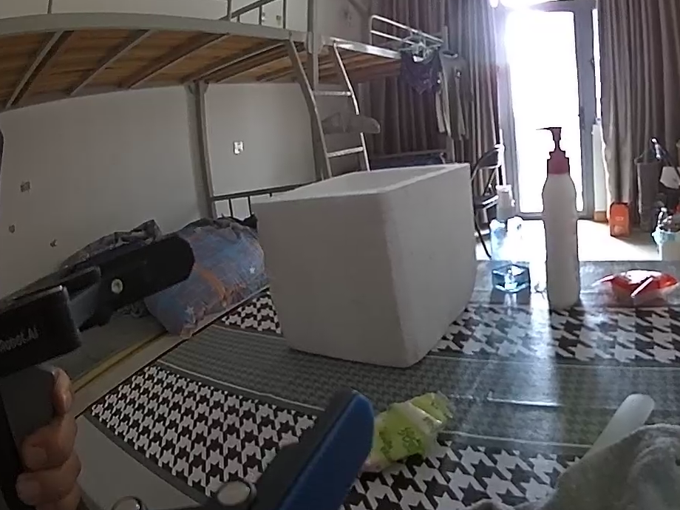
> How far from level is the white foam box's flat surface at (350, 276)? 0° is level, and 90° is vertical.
89°
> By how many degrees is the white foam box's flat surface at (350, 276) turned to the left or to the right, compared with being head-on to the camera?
Left by 39°
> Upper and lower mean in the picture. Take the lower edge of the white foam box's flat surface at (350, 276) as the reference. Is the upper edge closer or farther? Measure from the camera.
Closer
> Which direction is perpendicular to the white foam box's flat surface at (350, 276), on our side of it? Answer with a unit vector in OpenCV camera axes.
(-0.61, 0.31, -0.73)
